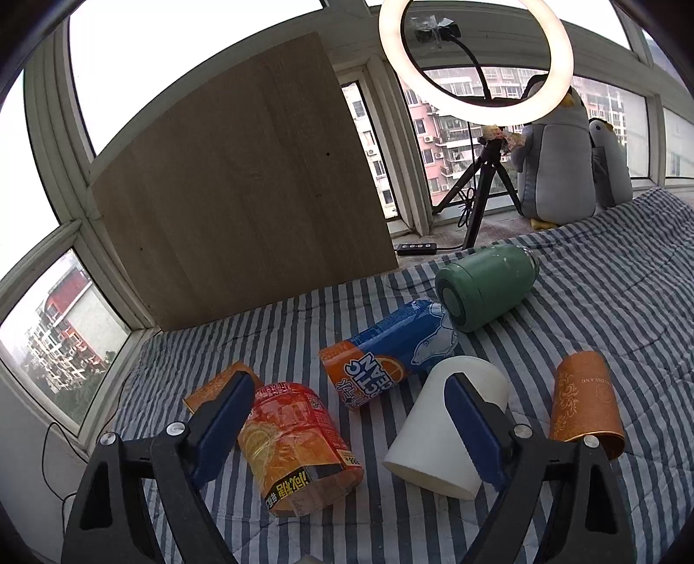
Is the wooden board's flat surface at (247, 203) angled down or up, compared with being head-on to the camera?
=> down
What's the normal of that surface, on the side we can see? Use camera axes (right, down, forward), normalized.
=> (-0.03, 0.46, -0.89)
